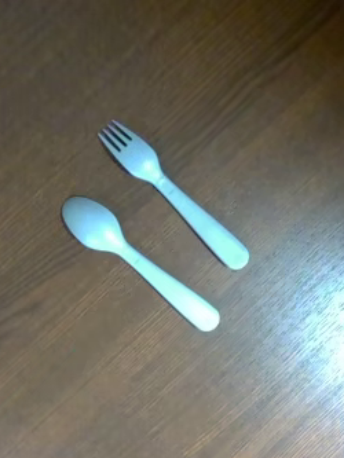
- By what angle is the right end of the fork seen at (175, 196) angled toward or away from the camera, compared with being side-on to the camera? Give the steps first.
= Ends: right (245, 265); left (105, 126)
Axis, left to right (right, down, forward): [0.71, 0.69, 0.17]
Result: 8° away
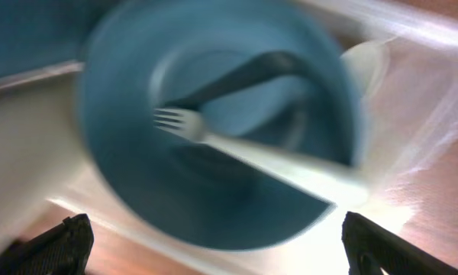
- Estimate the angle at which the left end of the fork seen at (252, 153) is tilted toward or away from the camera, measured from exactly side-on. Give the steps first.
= Ends: left (155, 112); right (366, 201)
Axis, right to left (right, down, forward): [-0.74, -0.30, 0.60]
Result: 37° away
